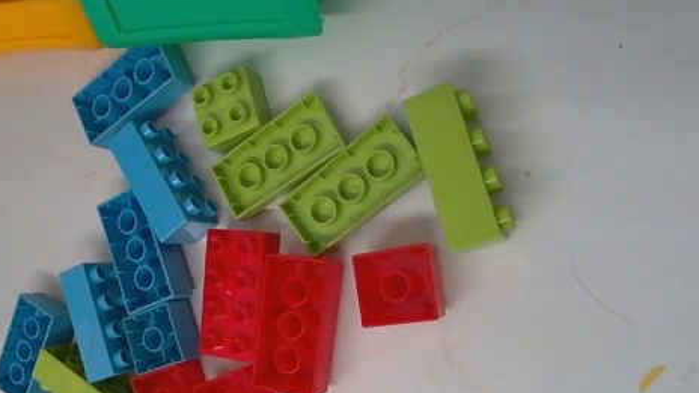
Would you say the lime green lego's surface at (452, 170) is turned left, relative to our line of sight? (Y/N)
Y

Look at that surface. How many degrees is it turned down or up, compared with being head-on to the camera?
Up by 7°

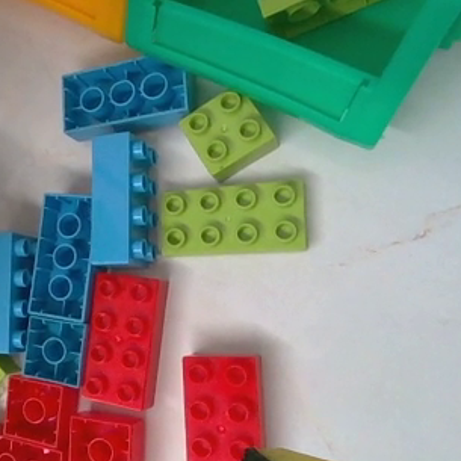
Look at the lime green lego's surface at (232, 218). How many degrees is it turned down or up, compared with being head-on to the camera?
Up by 10°

